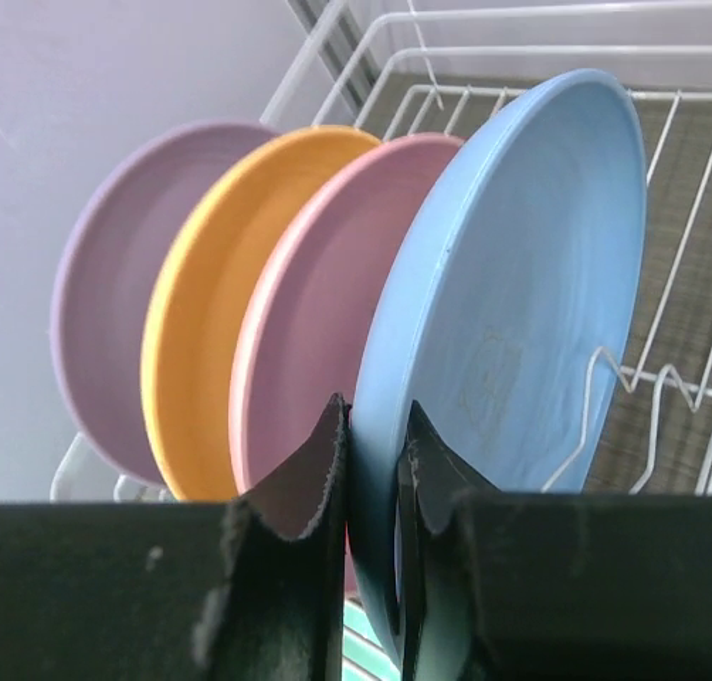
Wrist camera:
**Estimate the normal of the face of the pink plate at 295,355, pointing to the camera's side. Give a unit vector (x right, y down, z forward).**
[0.81, 0.17, -0.56]

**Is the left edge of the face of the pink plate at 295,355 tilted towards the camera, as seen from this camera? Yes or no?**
yes

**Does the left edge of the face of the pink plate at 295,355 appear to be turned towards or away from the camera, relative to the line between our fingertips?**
towards

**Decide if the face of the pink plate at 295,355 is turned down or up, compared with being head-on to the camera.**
down

